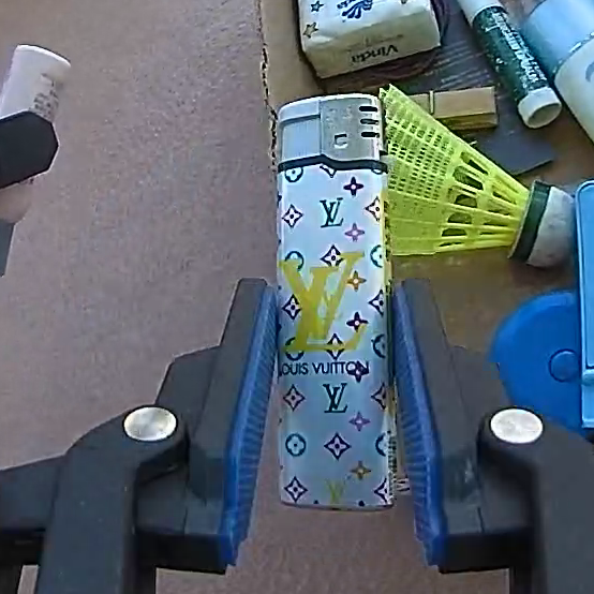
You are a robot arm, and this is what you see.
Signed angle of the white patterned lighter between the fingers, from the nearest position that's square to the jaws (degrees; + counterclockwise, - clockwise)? 1
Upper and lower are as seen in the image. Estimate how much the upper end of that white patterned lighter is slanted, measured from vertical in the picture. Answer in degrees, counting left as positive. 0
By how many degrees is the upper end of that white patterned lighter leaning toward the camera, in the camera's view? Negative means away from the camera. -7
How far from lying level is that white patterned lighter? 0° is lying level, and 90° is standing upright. 9 degrees
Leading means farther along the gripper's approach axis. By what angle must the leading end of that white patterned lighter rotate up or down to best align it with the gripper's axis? turn it 53 degrees down
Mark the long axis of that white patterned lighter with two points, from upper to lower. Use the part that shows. (x=330, y=95) and (x=334, y=510)
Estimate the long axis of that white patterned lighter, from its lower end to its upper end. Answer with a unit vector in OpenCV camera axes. (0.01, -0.99, 0.13)
